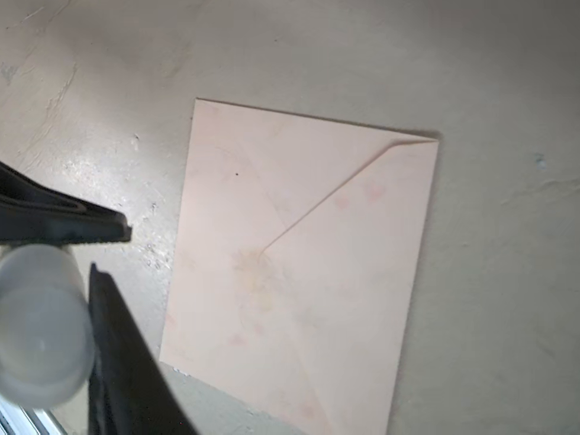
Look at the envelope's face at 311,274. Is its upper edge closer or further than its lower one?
closer
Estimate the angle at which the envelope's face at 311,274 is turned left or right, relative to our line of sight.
0 degrees
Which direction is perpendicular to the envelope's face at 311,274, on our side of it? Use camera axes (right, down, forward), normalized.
[-0.02, 0.27, -0.96]
